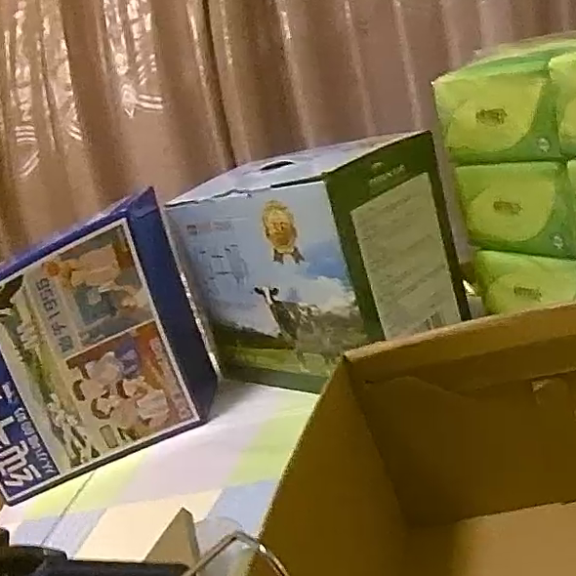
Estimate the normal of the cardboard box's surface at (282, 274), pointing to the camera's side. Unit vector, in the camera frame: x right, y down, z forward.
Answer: (-0.73, 0.43, -0.54)
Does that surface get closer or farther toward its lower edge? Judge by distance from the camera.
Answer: farther
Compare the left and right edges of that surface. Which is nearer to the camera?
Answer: the right edge
